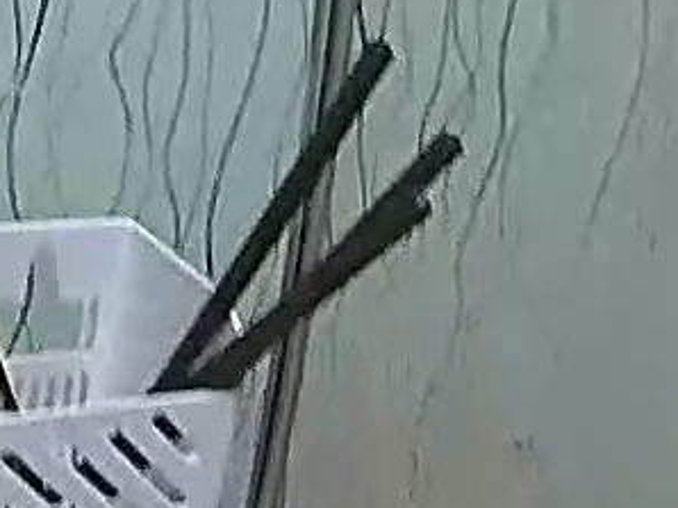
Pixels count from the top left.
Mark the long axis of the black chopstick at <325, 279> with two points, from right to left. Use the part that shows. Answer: <466, 148> and <181, 408>
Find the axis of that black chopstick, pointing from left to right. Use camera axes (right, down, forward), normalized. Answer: x=0.71, y=-0.63, z=-0.31
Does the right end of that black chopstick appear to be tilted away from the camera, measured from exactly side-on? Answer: nope
